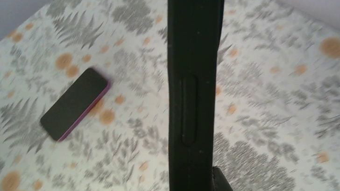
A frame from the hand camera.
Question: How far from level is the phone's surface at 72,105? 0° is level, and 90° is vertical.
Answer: 1 deg

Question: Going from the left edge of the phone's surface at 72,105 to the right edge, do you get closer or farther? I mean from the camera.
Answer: closer

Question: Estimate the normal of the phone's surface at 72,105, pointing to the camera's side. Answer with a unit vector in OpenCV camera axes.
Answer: (-0.32, -0.40, -0.86)

